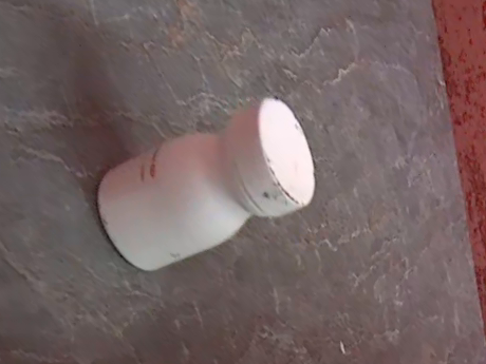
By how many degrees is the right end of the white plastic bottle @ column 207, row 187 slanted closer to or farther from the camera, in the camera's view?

32° closer

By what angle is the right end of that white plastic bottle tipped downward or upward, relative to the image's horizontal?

25° up

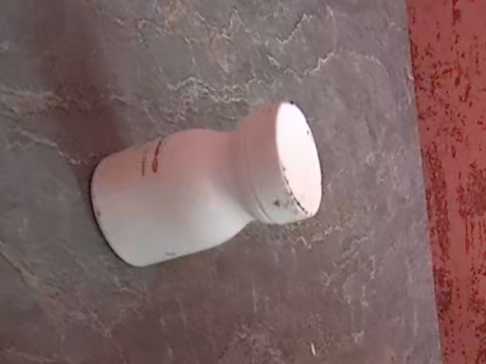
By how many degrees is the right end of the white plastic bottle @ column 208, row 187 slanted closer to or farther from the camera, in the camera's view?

29° closer

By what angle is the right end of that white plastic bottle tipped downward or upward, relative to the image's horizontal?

17° up

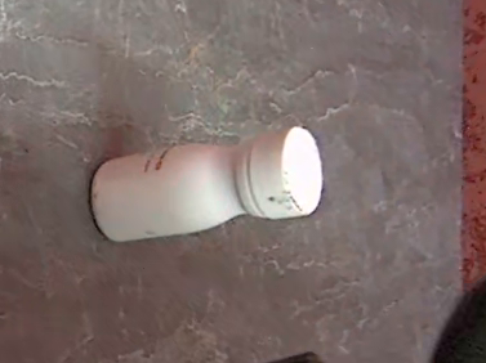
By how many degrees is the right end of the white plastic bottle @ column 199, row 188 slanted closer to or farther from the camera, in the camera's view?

24° closer

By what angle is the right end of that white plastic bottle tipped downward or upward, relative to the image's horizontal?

11° up

